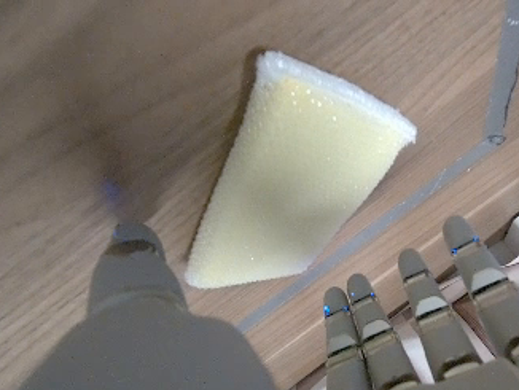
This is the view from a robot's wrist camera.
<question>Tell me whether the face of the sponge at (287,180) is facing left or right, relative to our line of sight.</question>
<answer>Right</answer>
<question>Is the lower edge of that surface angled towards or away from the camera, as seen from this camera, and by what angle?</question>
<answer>Away by 44°</answer>
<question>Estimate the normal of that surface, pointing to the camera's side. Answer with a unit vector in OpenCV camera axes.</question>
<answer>(0.33, 0.67, -0.67)</answer>
